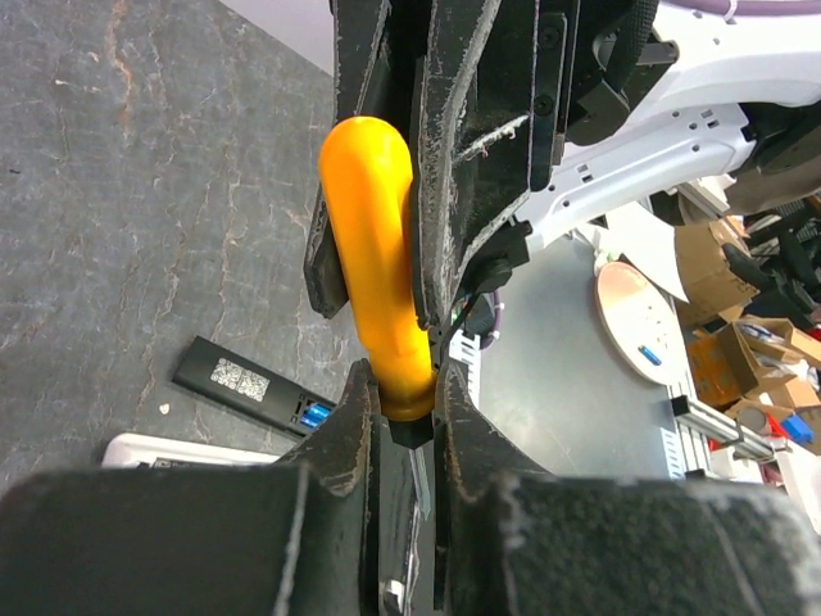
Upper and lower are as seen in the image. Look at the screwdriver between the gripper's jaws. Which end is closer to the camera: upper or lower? upper
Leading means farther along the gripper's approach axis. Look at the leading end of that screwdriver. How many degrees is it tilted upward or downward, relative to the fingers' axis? 75° up
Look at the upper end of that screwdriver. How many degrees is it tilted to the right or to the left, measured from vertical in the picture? 10° left
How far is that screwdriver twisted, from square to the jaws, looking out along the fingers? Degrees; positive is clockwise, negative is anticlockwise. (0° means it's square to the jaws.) -7
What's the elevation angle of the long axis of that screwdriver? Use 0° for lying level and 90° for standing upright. 43°
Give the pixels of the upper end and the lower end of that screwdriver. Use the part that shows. <353, 117> and <427, 517>
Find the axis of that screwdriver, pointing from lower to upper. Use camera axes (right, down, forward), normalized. [-0.13, -0.82, -0.56]
